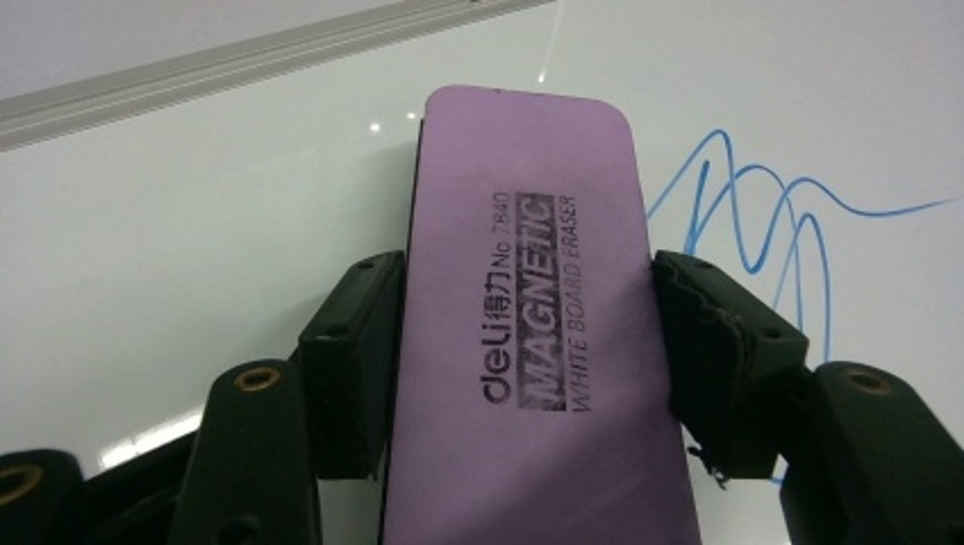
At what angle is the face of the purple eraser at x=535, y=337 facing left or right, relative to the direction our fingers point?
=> right by 7°
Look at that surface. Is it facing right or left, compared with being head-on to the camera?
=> right
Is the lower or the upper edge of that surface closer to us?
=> lower
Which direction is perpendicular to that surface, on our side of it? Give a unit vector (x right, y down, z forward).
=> [0.09, -0.43, -0.90]
